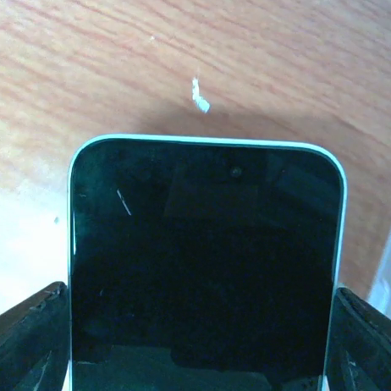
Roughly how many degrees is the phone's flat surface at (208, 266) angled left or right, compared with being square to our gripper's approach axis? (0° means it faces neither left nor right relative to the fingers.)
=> Right by 1 degree.
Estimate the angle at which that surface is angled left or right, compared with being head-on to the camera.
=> Right by 3 degrees.
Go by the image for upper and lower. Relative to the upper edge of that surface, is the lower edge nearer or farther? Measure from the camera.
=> Farther.
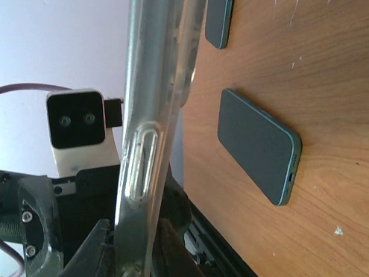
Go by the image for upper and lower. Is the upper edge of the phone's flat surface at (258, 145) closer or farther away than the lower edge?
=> Closer.
